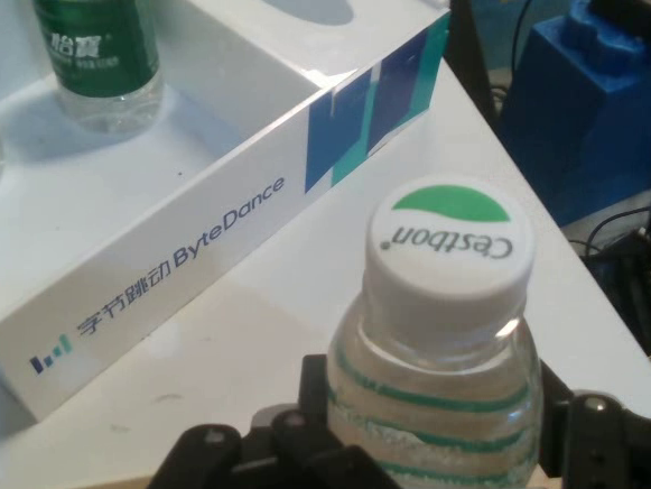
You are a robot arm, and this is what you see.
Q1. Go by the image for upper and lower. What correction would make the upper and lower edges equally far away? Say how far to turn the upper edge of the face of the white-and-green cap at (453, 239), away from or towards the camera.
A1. turn it 43 degrees towards the camera

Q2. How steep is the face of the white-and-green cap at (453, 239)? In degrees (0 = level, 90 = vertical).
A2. 8 degrees

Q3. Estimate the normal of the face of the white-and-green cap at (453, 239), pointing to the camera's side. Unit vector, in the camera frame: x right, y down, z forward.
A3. x=-0.03, y=-0.67, z=-0.74

